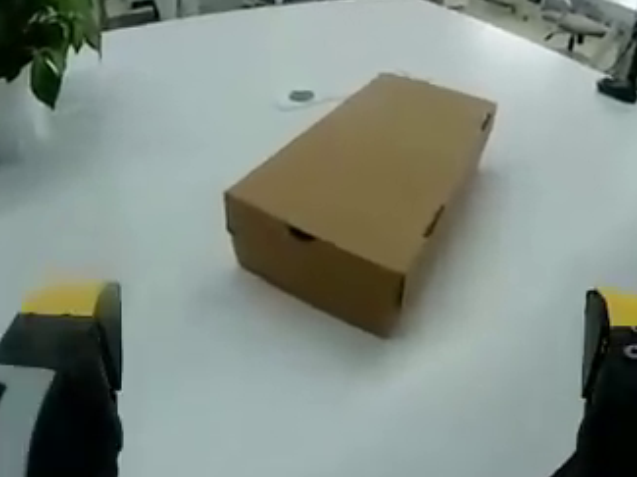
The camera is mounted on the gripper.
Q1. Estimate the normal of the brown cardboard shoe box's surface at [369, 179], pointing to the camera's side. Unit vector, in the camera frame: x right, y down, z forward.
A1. [0.00, -0.69, -0.72]

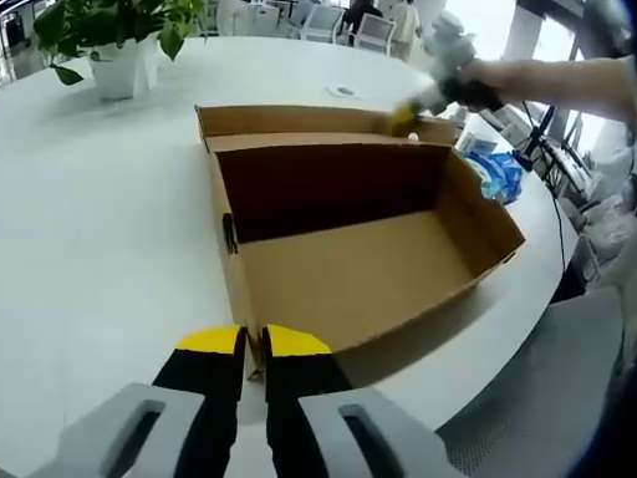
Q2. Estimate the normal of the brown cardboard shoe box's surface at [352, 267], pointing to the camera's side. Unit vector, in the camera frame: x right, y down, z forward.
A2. [0.26, -0.58, -0.77]

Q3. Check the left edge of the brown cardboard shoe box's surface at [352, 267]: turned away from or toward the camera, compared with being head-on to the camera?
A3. toward

